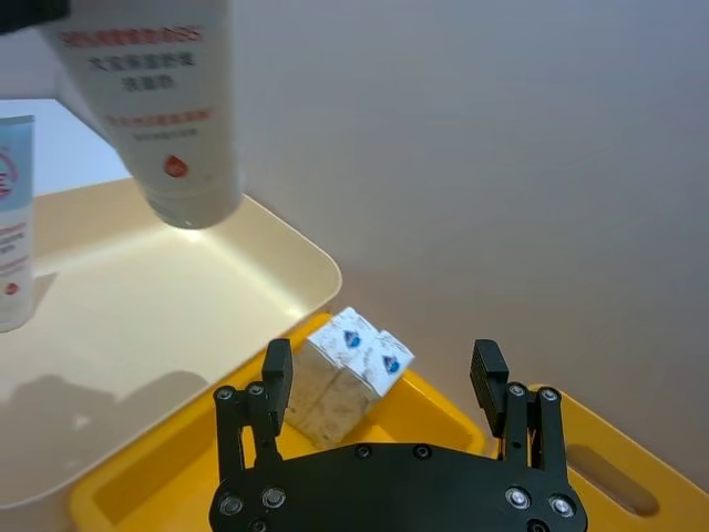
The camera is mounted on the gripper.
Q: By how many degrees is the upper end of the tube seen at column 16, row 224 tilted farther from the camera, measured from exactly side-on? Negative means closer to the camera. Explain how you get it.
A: Ends: upper column 15, row 113; lower column 17, row 331
Axis, lower to upper (right, down, forward): (0.30, -0.87, -0.39)
Result: -26
